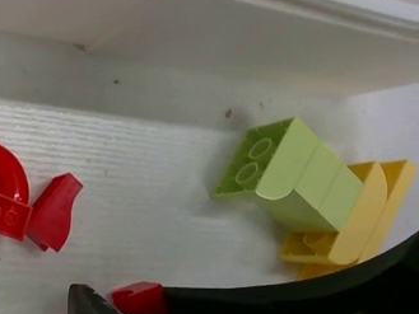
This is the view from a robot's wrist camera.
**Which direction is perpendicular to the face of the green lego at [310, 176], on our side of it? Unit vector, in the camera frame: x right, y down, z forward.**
x=0.63, y=-0.14, z=-0.76

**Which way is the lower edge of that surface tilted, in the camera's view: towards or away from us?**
towards

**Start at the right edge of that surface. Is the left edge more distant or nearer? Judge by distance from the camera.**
nearer

